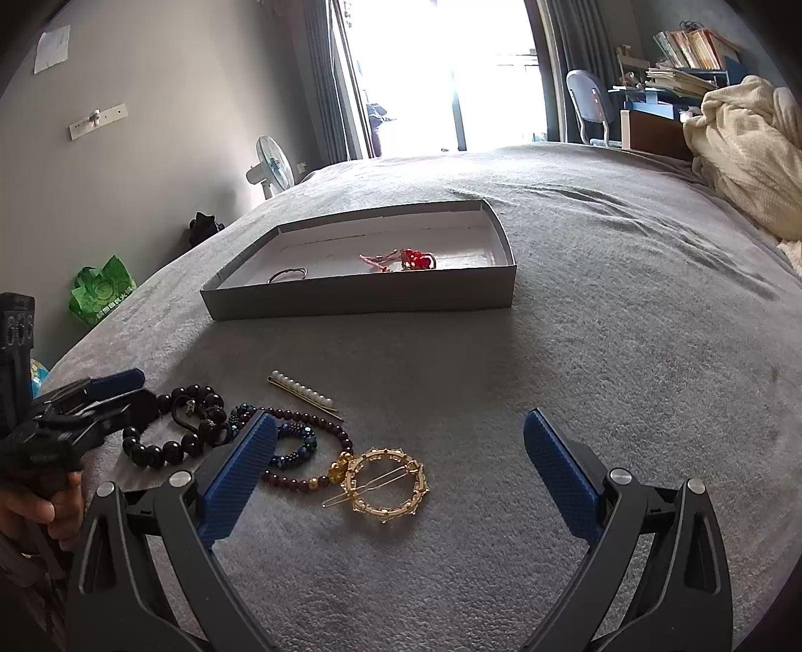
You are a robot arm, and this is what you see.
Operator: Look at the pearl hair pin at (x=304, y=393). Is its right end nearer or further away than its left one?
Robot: Nearer
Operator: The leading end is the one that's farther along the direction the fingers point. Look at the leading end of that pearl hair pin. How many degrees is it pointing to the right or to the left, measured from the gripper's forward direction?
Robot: 59 degrees to the left
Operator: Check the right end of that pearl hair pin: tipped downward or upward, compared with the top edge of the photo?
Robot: Downward
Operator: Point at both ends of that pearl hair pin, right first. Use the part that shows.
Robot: (x=339, y=411) and (x=269, y=374)
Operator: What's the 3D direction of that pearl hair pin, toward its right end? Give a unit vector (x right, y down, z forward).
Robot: [0.86, 0.24, -0.46]
